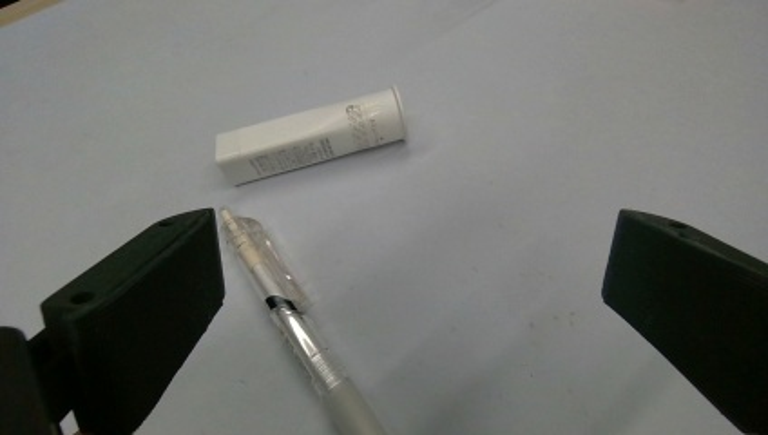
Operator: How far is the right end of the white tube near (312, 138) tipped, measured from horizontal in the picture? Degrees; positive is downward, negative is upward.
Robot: -16
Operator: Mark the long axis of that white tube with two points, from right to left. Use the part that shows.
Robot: (403, 112) and (217, 166)
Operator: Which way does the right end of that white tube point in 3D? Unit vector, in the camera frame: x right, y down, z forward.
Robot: (0.96, -0.26, -0.06)
